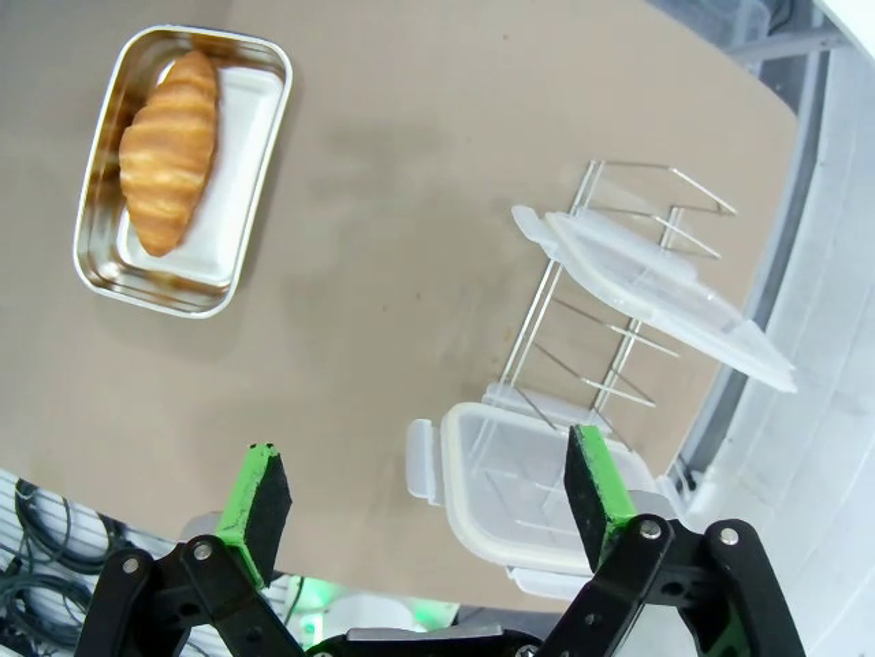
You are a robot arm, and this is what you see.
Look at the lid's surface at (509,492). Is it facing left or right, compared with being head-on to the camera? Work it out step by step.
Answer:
Normal (right, down, forward): x=0.45, y=-0.81, z=-0.38
Result: Right
